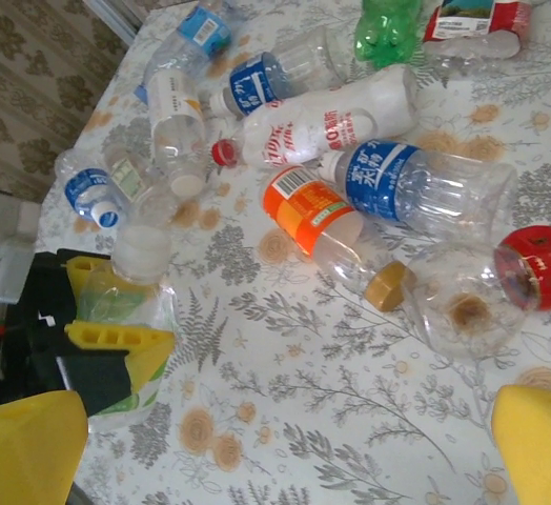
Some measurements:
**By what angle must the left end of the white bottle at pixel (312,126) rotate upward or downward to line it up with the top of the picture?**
Turn it 17° up.

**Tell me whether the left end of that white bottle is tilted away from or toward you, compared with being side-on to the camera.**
Away.

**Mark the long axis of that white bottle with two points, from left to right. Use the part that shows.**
(213,157) and (418,93)

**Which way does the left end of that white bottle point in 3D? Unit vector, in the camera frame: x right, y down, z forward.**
x=-0.81, y=0.10, z=0.57

